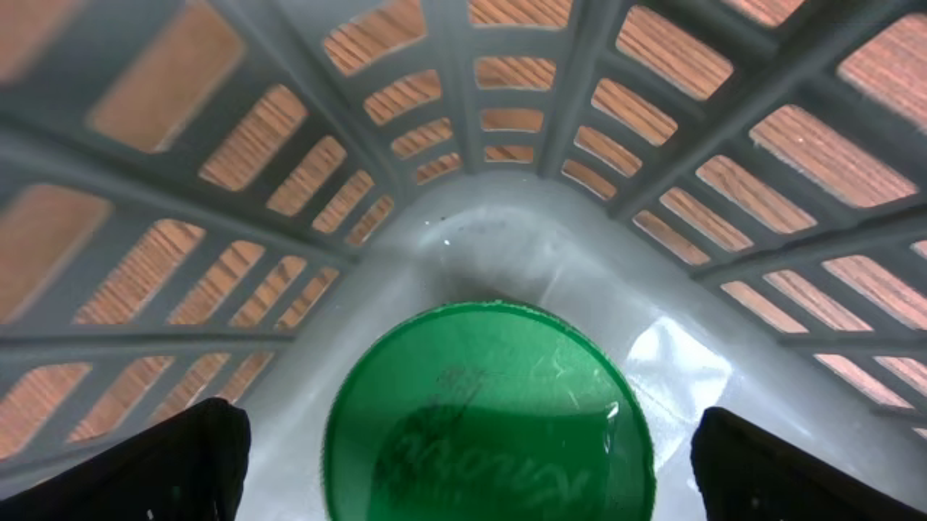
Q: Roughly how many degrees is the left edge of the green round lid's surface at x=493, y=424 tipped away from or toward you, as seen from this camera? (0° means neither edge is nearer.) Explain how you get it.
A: Normal (right, down, forward): (-0.08, -0.10, -0.99)
Result: 1° away from me
